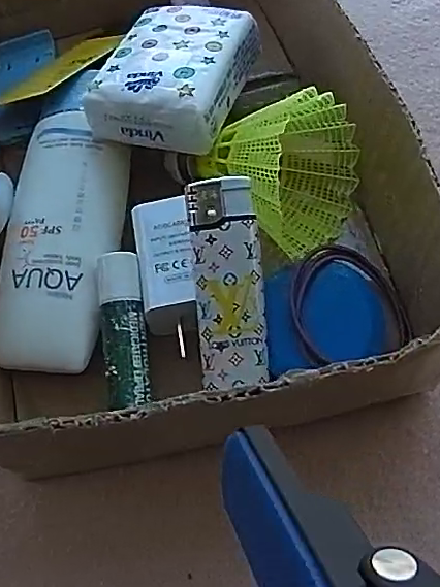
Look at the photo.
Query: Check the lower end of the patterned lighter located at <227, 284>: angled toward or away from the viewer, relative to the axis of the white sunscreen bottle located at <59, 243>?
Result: Away
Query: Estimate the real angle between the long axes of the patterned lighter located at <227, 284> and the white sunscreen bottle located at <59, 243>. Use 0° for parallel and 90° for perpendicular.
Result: 28 degrees
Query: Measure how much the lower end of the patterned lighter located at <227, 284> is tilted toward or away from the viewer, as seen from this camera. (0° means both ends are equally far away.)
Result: Away by 1 degree
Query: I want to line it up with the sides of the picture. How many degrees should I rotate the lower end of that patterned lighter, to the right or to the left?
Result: Turn it left by 5 degrees
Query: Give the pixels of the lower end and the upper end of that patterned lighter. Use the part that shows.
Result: <235, 389> and <216, 178>
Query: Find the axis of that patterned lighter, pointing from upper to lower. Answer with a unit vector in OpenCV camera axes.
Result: x=0.09, y=1.00, z=0.03
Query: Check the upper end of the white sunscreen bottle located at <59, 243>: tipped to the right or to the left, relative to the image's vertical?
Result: Right
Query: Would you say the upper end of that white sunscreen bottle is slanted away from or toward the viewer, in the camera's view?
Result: Away
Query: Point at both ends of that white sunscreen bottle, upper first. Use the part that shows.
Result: <89, 112> and <29, 374>
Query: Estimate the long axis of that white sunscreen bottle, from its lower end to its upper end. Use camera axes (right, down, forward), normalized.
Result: x=0.10, y=-0.91, z=0.41
